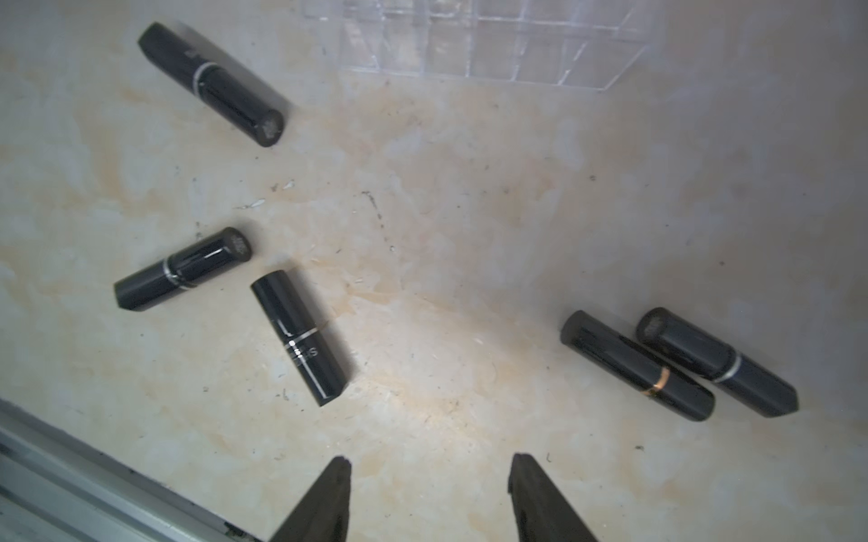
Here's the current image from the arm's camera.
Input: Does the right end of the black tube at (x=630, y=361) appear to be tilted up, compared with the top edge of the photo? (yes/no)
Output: No.
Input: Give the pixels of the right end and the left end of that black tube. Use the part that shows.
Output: (x=712, y=412) and (x=565, y=322)
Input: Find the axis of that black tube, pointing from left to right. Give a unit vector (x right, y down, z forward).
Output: [0.86, 0.49, -0.09]
